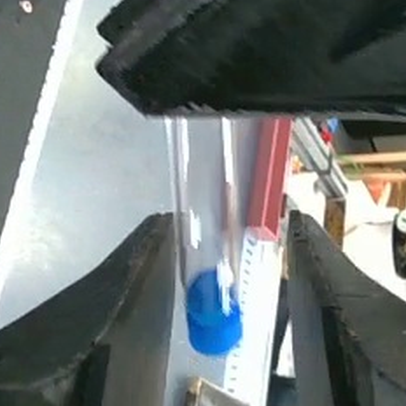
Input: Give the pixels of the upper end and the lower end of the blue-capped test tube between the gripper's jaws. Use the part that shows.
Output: (198,115) and (215,355)
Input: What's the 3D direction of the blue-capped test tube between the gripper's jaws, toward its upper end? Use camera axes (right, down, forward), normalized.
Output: x=-0.06, y=-0.79, z=-0.60
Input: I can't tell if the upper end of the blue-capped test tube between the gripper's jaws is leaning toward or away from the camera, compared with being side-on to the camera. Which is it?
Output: toward
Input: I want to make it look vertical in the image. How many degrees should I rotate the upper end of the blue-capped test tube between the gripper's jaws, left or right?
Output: turn it 4° right
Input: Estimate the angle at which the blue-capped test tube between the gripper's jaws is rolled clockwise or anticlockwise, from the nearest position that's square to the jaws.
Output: 2° anticlockwise
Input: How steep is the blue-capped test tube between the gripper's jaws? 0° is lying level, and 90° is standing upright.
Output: 14°
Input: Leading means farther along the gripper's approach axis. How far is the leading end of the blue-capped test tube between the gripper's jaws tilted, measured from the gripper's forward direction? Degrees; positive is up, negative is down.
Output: 72
